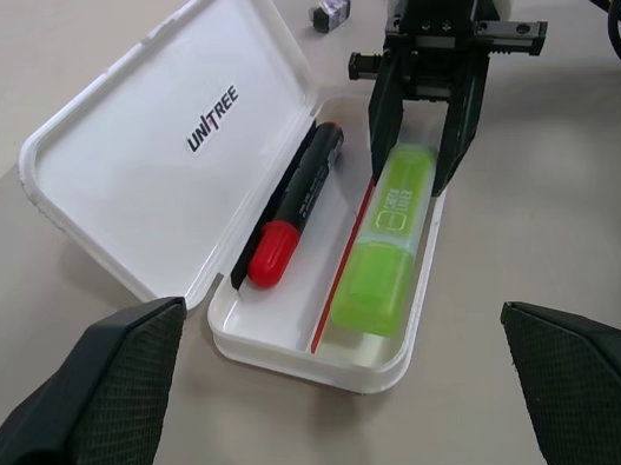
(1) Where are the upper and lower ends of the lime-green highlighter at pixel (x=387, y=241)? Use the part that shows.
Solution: (x=418, y=146) and (x=357, y=331)
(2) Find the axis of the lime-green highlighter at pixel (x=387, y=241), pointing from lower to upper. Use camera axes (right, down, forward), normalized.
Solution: x=0.33, y=-0.71, z=0.62
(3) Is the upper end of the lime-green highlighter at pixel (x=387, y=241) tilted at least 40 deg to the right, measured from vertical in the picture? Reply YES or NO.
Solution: NO
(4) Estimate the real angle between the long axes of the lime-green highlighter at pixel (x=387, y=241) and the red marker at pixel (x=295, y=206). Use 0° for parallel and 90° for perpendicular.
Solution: 2 deg
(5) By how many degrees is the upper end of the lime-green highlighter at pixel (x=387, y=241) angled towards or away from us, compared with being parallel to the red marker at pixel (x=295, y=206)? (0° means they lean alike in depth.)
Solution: 0 deg
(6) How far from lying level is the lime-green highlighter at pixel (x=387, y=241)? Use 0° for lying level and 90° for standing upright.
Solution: 2 deg
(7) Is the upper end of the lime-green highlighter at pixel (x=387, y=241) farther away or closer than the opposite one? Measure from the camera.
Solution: Farther away
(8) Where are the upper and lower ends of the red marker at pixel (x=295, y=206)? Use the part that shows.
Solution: (x=333, y=123) and (x=258, y=286)
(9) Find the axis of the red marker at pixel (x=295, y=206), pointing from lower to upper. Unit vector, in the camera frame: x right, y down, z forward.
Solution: x=0.30, y=-0.72, z=0.62
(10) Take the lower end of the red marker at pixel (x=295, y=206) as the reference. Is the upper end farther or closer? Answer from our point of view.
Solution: Farther
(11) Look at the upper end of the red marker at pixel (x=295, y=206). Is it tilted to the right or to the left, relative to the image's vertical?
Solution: Right
